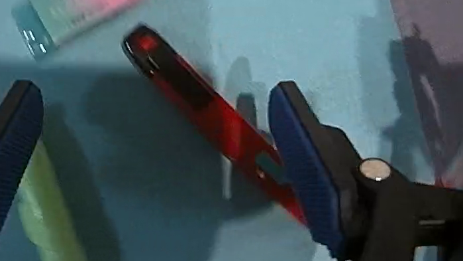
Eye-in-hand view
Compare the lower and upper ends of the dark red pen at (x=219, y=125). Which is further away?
lower
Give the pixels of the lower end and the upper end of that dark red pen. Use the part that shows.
(x=307, y=218) and (x=134, y=28)
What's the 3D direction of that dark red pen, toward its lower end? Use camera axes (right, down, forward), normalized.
(0.66, 0.73, 0.19)
